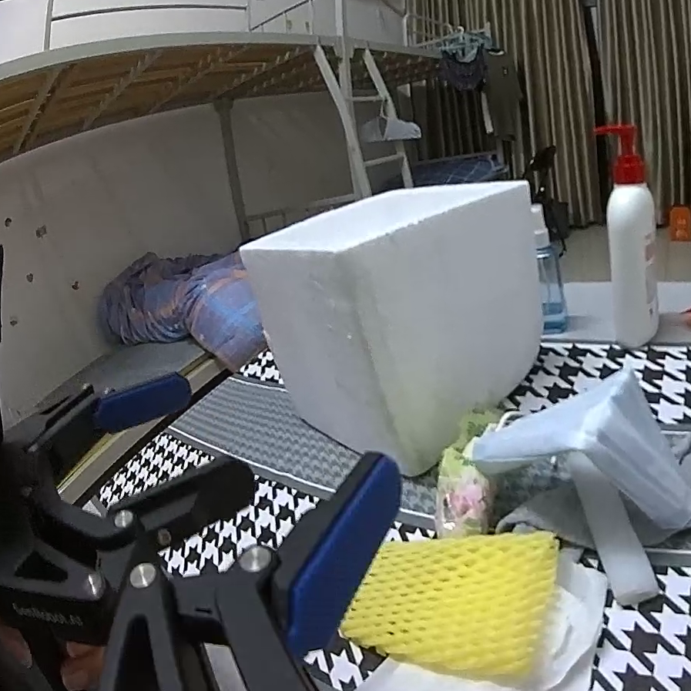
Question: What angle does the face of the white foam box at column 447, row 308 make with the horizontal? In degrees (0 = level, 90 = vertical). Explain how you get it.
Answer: Normal (right, down, forward): (0.60, 0.12, -0.79)
Up: (-0.29, -0.88, -0.37)
Result: 90°

